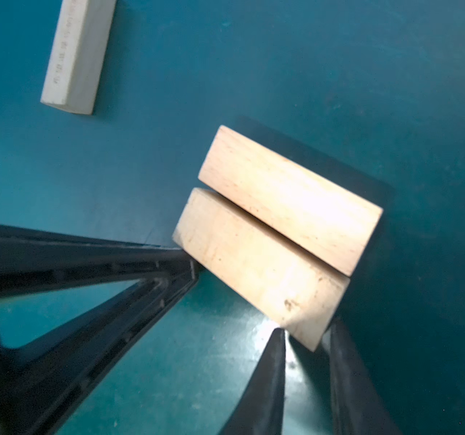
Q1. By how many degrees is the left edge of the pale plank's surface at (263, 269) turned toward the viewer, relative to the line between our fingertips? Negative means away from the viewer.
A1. -18

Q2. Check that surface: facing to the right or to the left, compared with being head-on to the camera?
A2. left

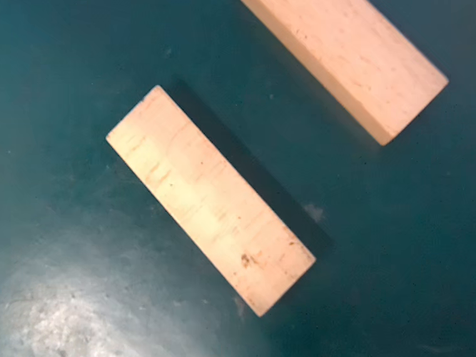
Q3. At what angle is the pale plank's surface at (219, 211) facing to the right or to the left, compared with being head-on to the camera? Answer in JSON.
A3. {"direction": "left", "degrees": 5}

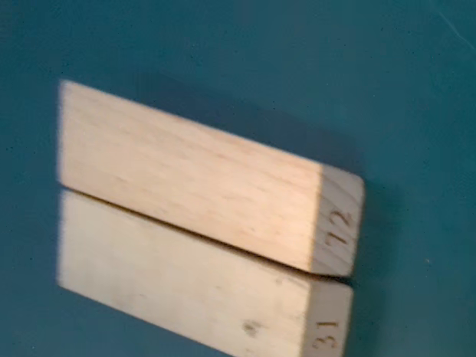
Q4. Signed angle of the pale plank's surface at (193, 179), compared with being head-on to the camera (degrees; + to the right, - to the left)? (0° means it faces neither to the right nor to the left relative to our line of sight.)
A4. -52

